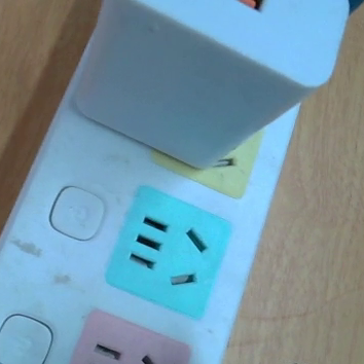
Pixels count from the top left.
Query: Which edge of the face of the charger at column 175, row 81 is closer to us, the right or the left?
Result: right
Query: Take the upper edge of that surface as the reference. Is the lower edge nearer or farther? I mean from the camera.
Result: farther
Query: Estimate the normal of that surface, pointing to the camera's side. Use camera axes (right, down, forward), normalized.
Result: (-0.30, 0.86, -0.42)
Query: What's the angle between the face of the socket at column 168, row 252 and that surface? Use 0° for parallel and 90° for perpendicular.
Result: 89°
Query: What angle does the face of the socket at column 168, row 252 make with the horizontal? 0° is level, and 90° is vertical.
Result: 0°
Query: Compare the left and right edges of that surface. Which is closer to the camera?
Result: left
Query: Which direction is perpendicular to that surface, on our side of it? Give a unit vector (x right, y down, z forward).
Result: (0.36, -0.28, -0.89)
